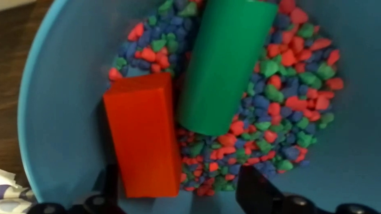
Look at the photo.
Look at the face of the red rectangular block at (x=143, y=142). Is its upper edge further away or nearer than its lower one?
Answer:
Nearer
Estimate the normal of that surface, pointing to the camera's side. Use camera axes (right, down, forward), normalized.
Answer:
x=0.01, y=0.32, z=-0.95
